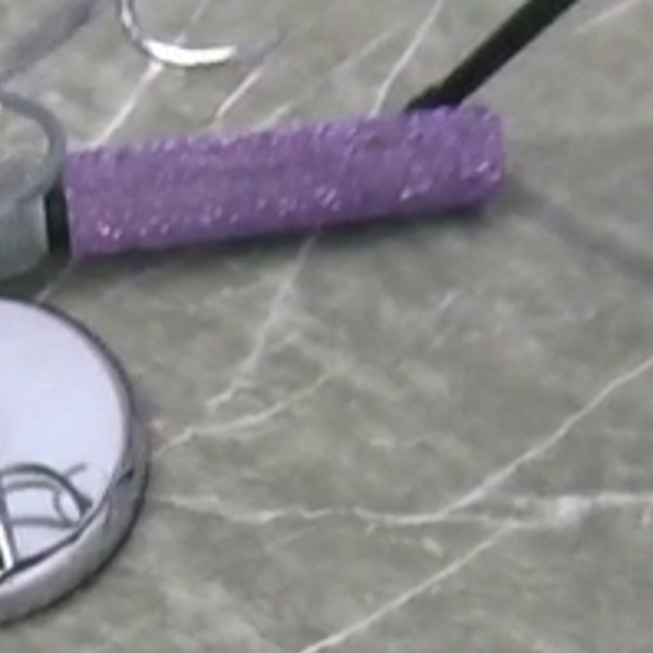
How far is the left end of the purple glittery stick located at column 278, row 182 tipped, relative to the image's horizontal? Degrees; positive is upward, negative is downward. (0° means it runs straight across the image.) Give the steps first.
Ends: left column 65, row 213; right column 502, row 152
Result: -8

